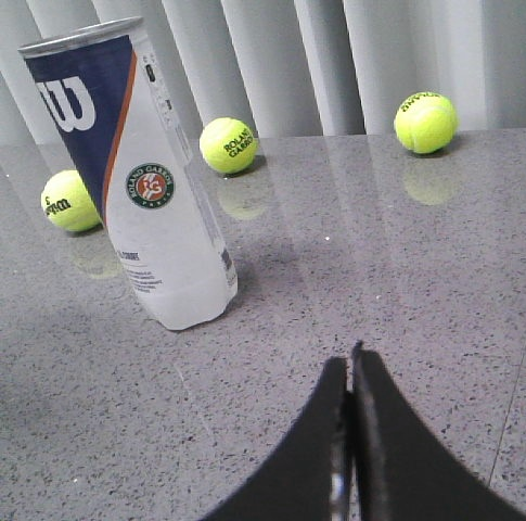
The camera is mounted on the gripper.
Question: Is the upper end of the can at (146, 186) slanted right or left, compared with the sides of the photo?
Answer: Left

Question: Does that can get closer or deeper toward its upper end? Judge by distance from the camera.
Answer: Closer

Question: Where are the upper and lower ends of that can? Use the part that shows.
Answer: (75, 30) and (207, 321)

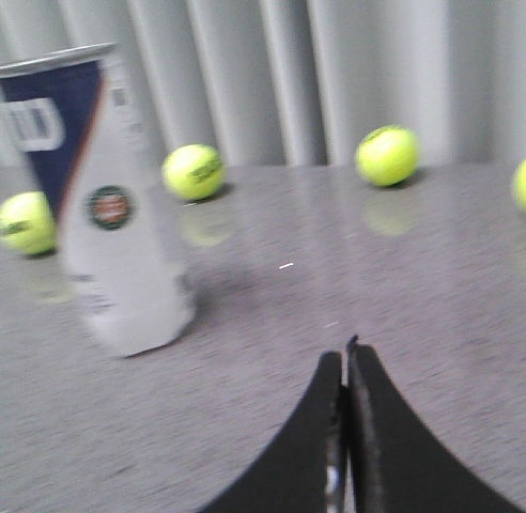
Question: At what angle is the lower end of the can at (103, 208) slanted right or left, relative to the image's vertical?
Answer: 19° right

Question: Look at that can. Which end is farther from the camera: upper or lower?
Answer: Lower

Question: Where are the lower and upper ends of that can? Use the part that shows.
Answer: (151, 349) and (50, 51)

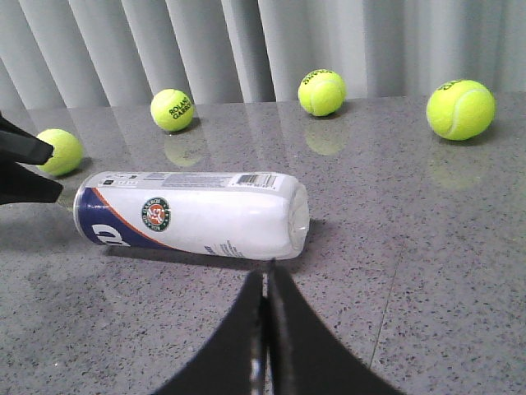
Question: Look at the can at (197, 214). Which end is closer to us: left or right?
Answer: Right

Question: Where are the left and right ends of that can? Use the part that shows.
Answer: (73, 210) and (309, 217)

